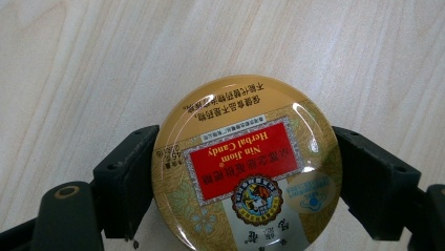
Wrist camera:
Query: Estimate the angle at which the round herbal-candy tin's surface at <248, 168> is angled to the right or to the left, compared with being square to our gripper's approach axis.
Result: 2° right
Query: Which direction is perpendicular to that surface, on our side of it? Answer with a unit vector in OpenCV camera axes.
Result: x=0.04, y=-0.08, z=-1.00
